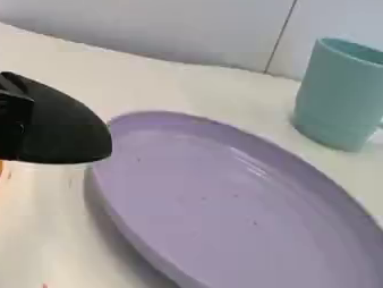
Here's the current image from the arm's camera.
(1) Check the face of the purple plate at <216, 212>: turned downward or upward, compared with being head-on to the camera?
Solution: up
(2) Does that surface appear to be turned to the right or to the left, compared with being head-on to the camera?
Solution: right
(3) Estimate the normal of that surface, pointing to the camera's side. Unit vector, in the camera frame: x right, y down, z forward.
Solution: x=0.33, y=-0.78, z=-0.53
